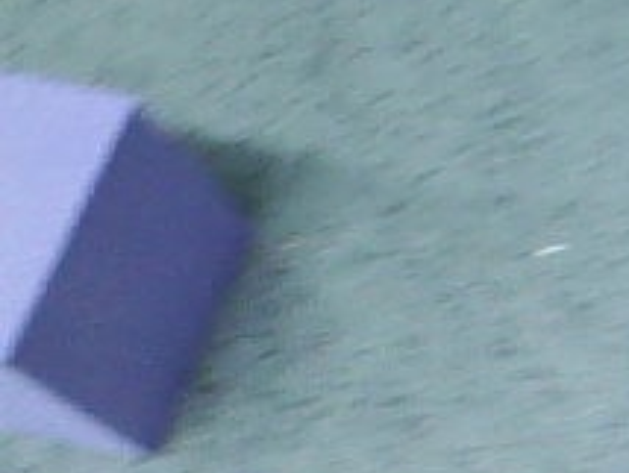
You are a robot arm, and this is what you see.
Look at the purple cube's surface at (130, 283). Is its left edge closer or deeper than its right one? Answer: Closer
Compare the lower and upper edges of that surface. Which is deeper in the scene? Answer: Lower
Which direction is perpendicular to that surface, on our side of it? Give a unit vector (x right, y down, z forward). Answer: [0.88, 0.20, -0.44]
